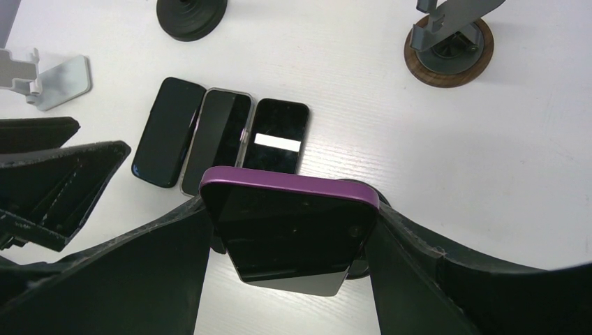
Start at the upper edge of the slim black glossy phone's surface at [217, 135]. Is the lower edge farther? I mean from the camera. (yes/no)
no
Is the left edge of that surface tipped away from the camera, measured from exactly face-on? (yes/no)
yes
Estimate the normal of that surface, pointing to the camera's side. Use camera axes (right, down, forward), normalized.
[-0.25, -0.11, -0.96]
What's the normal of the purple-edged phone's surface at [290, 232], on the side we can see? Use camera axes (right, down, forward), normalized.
[-0.10, 0.76, -0.64]
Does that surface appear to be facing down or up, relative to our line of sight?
down
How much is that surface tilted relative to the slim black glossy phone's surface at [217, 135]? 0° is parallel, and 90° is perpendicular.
56°
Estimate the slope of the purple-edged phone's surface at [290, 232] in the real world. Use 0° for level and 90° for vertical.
57°
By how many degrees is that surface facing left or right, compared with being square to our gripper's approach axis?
6° left
